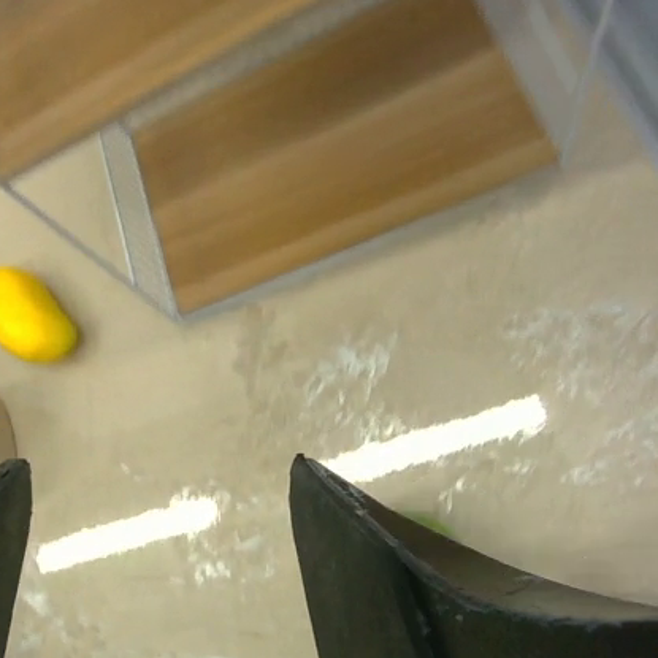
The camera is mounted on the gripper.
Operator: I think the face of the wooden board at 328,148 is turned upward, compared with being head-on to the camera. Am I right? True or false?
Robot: True.
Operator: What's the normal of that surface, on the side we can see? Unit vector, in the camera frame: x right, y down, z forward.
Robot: (-0.18, -0.28, -0.94)
